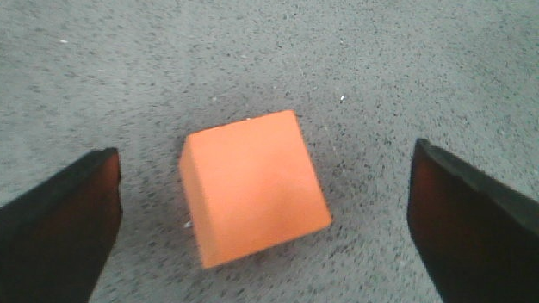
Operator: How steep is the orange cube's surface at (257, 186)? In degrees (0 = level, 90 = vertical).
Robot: 2 degrees
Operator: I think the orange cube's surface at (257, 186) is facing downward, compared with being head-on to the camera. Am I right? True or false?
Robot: False
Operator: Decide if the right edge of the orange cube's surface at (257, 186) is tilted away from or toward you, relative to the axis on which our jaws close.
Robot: Away
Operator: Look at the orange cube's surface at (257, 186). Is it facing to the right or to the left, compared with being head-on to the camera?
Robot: Right
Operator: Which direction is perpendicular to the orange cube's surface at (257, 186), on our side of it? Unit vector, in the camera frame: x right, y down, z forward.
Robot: [0.26, -0.31, -0.92]
